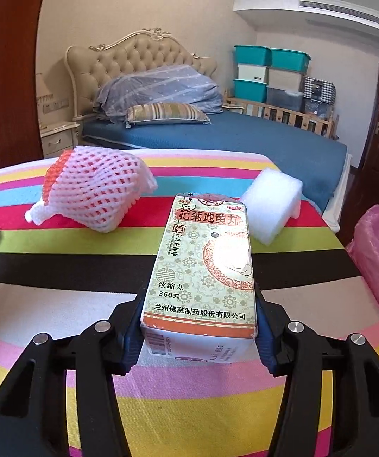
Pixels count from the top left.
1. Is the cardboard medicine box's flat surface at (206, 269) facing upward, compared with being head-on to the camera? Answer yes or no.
yes
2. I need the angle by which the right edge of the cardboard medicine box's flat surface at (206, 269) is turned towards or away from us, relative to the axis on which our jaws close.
away by 4°
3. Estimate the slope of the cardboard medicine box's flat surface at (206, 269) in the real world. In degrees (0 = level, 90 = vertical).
4°
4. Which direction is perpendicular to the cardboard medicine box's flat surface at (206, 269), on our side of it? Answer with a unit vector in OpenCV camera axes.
(0.04, -0.74, -0.68)
